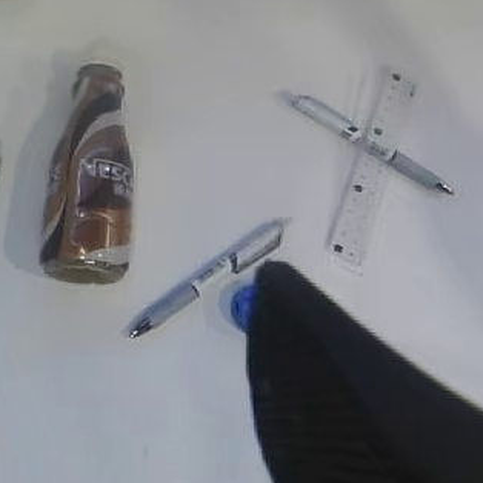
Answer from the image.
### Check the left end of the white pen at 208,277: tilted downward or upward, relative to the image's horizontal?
down

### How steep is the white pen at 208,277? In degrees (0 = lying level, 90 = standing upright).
0 deg

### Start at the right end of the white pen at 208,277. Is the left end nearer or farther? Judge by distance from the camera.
nearer

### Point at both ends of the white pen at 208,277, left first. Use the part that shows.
127,332 and 289,221

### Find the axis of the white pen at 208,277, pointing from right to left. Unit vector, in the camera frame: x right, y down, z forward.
x=-0.73, y=0.51, z=-0.45

